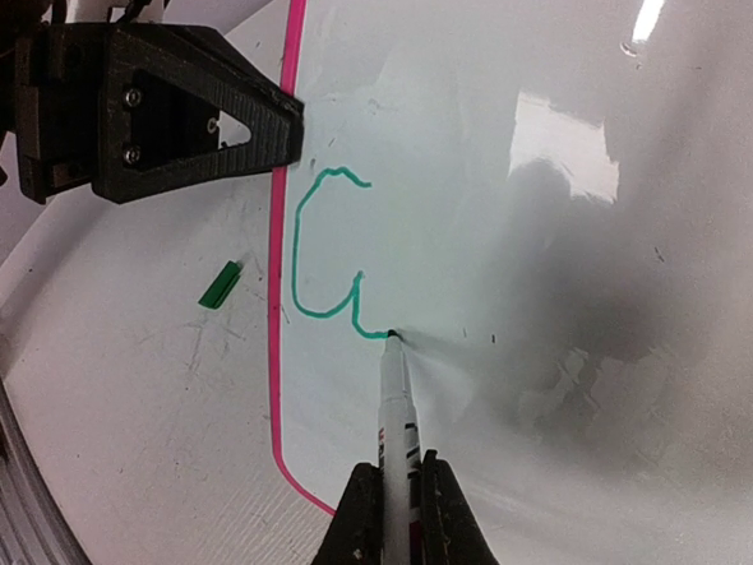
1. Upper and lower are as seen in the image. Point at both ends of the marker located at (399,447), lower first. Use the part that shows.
(404,564) and (394,330)
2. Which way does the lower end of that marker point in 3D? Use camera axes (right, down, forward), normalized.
(-0.02, 0.39, -0.92)
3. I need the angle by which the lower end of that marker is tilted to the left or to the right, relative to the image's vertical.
Right by 2 degrees
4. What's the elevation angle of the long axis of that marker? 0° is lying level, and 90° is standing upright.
38 degrees
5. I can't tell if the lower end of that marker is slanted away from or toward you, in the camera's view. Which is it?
Toward
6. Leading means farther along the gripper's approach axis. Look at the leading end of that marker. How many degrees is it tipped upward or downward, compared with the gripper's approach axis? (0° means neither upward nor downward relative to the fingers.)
Down by 6 degrees
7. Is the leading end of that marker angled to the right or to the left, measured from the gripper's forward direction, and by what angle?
Left by 2 degrees
